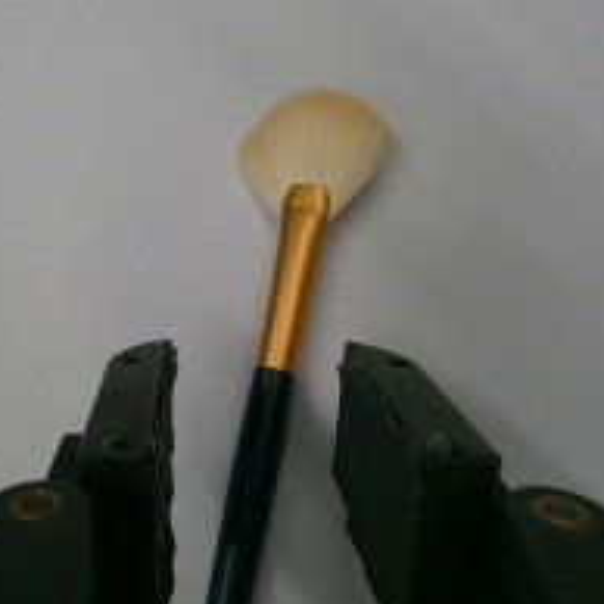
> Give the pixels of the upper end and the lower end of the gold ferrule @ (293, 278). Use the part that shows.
(311, 184) and (276, 369)
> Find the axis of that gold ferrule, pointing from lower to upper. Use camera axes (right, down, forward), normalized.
(0.17, -0.94, 0.29)
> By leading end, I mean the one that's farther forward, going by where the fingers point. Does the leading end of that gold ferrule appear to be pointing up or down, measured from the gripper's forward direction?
up
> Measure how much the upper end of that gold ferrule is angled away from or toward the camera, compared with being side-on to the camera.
away by 19 degrees
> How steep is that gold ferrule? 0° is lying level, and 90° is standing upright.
2 degrees
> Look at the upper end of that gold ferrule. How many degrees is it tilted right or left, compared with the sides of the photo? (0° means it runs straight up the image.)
right by 11 degrees
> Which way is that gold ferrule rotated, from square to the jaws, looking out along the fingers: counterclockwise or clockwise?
clockwise
